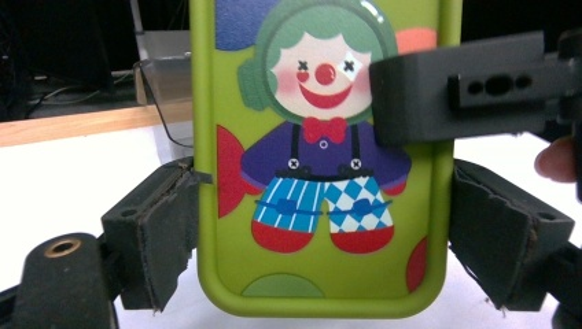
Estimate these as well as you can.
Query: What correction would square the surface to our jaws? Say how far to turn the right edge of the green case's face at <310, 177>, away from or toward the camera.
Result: Turn it 4 deg away from the camera.
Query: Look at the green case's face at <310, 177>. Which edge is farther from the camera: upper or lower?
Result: The lower edge.
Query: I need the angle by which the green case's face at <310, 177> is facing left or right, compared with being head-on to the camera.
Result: 0 deg.
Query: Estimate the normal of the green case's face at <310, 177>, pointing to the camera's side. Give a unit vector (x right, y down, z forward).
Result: [-0.07, 0.16, -0.99]
